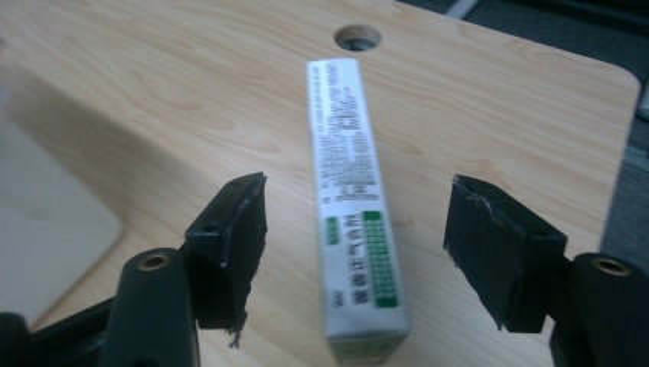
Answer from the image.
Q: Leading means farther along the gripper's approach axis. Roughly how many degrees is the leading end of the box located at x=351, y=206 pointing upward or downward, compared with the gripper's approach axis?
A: 39 degrees upward
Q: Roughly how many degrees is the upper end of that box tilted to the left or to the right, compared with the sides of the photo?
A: 7 degrees to the left
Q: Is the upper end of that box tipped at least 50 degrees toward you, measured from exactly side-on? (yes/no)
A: no
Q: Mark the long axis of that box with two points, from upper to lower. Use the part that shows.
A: x=332, y=58 and x=371, y=363
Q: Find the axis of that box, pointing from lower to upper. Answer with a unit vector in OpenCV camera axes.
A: [-0.07, -0.83, 0.55]
